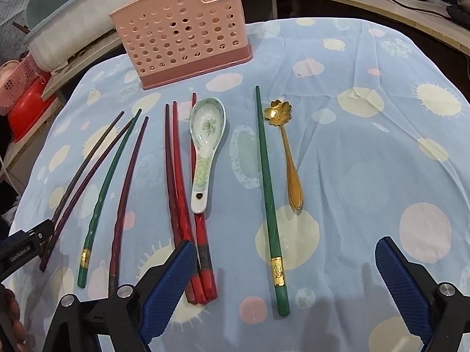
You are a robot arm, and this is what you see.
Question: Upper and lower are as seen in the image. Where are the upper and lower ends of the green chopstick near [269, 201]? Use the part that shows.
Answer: [257, 85] and [284, 316]

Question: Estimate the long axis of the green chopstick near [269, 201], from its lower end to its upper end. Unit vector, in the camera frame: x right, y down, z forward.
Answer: x=-0.01, y=-0.80, z=0.60

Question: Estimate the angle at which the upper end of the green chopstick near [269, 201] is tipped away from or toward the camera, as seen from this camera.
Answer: 40° away

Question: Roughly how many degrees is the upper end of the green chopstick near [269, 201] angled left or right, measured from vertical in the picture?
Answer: 7° left

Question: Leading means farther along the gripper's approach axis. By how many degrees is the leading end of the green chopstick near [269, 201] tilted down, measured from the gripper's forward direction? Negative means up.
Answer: -40

